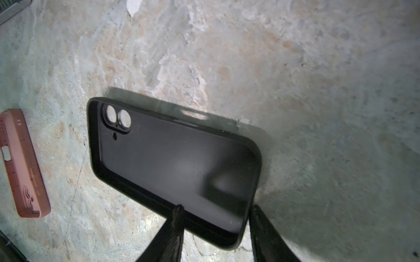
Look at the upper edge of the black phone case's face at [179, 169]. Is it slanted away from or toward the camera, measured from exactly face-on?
Toward the camera.
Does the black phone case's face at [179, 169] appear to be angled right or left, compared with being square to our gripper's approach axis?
Left.
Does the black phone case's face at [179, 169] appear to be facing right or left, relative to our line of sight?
Left.
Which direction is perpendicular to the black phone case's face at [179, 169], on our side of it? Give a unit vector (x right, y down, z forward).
(-0.41, 0.17, -0.90)
